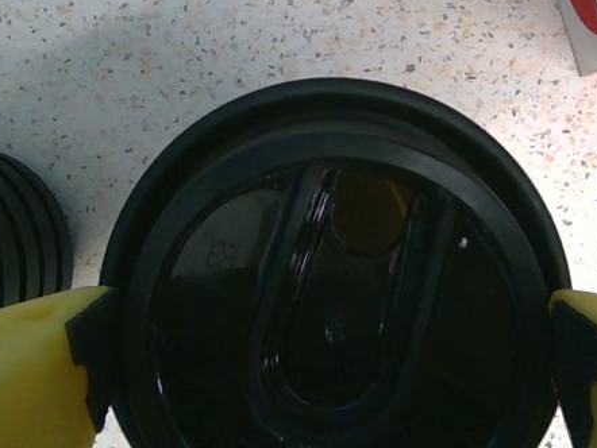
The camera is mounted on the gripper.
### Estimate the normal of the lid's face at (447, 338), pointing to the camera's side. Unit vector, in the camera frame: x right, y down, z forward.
[-0.05, 0.24, -0.97]

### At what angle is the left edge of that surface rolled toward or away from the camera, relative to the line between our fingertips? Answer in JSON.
{"direction": "toward", "degrees": 1}

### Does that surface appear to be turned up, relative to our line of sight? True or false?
False

